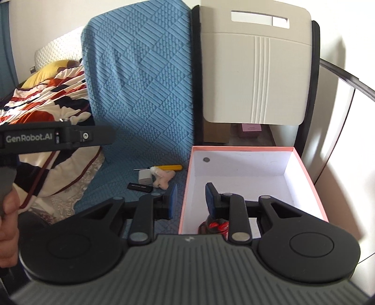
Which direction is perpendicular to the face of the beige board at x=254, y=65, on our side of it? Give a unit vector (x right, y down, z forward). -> (-0.12, 0.53, -0.84)
